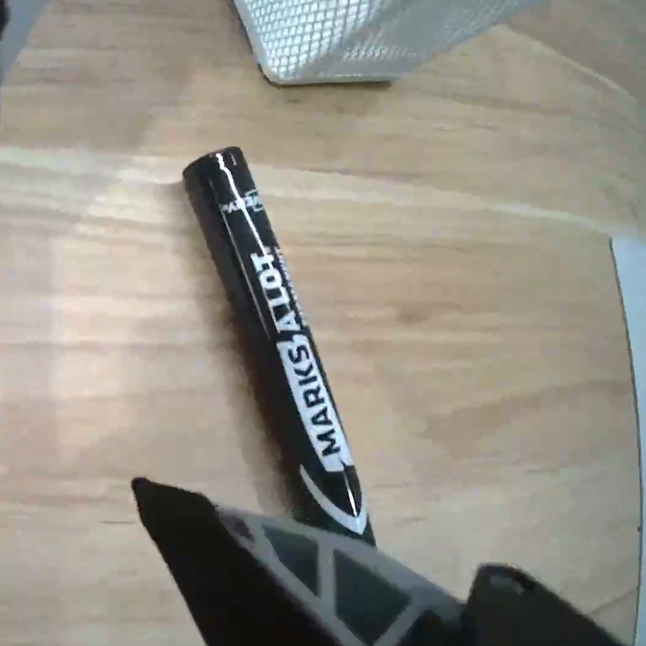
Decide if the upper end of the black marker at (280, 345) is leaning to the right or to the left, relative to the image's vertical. left
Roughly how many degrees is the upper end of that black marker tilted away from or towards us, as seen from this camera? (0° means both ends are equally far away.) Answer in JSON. {"direction": "none", "degrees": 0}
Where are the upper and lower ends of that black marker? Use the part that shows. (203, 156) and (350, 549)
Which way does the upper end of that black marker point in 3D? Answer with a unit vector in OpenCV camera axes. [-0.35, -0.94, 0.01]
